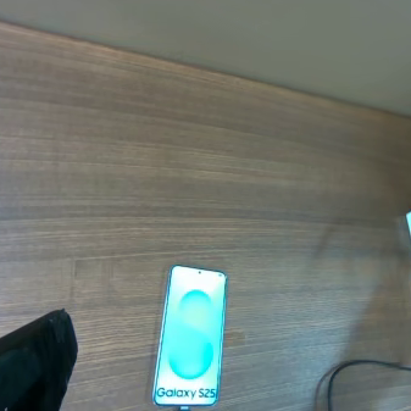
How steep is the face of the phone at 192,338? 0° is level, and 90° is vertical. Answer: 2°
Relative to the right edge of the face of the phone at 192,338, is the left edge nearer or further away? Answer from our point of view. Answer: nearer
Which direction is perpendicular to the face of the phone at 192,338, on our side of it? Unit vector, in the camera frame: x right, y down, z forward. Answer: (0.33, -0.34, -0.88)
